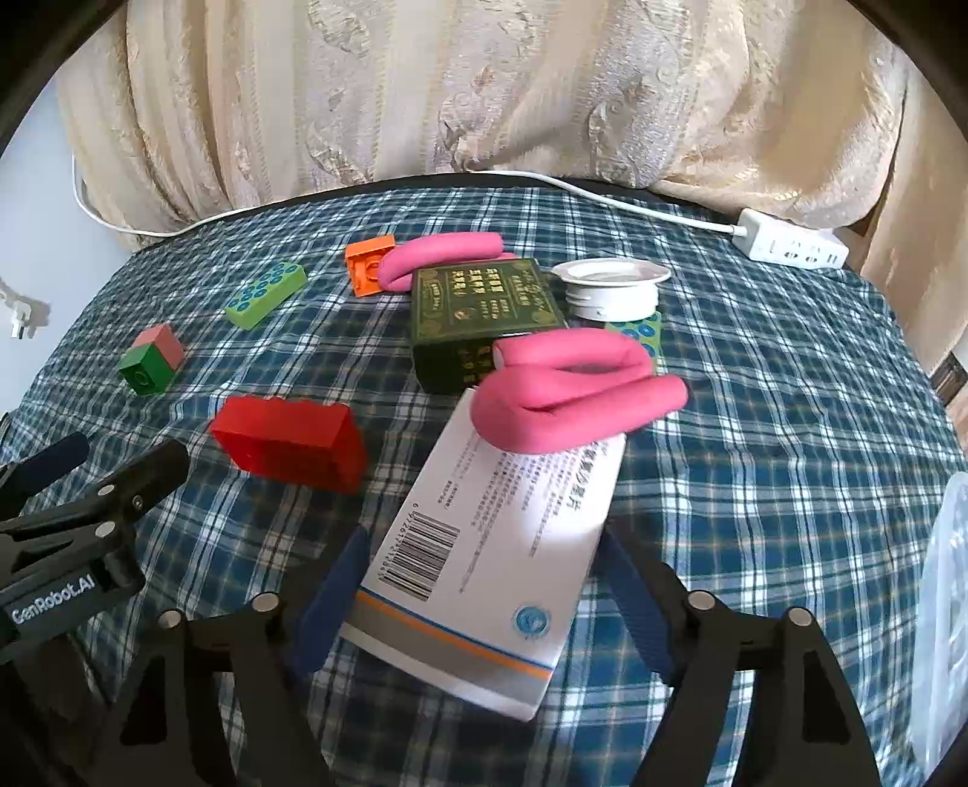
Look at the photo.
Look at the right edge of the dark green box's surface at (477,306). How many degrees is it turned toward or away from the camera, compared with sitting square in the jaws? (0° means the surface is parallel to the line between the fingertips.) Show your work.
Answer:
Normal (right, down, forward): (-0.03, -0.66, -0.75)
Line between the fingertips: (1.00, 0.00, 0.00)
Result: toward by 2 degrees
